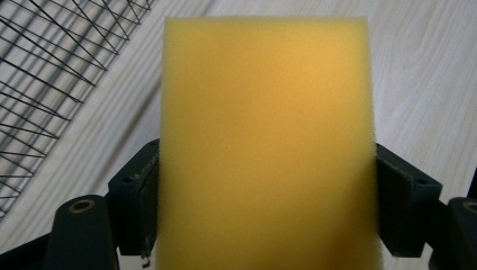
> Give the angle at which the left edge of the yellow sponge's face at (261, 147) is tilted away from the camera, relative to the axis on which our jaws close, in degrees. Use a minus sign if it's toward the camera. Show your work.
Normal (right, down, forward): [0.01, -0.05, -1.00]
Line between the fingertips: [1.00, 0.00, 0.00]
Result: -1
